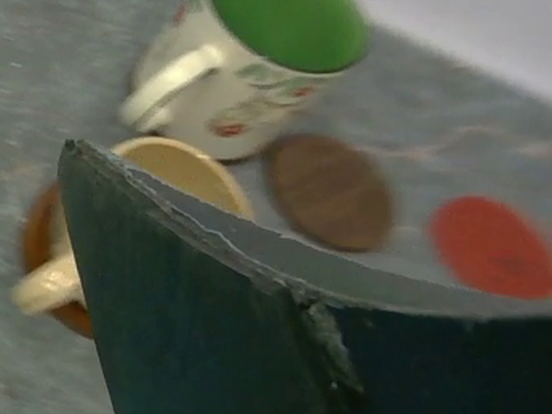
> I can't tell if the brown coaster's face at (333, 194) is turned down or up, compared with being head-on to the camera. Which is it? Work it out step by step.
Normal (right, down, forward): x=0.51, y=-0.41, z=-0.75
Result: up
